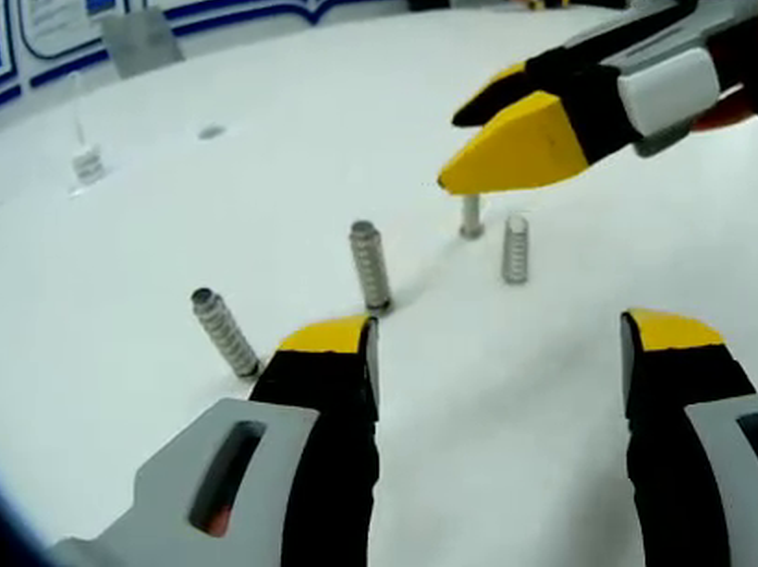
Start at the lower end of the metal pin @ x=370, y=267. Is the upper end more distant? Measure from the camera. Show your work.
Ends: upper x=361, y=220; lower x=381, y=314
Axis, lower to upper (right, down, forward): (-0.13, -0.68, -0.73)
Result: no
